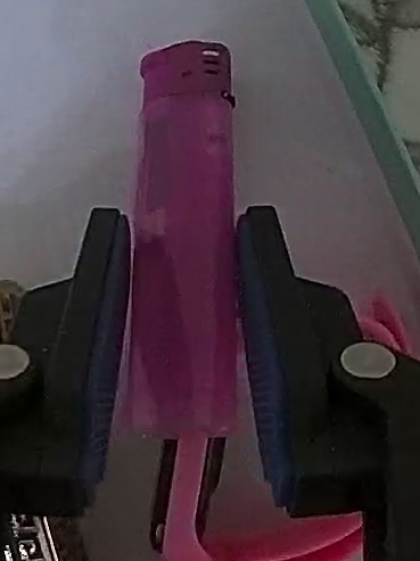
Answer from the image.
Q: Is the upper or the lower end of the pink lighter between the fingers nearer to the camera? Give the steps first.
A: Ends: lower (181,440); upper (185,41)
Axis, upper to lower (right, down, forward): (0.00, 0.98, -0.18)
Result: the lower end
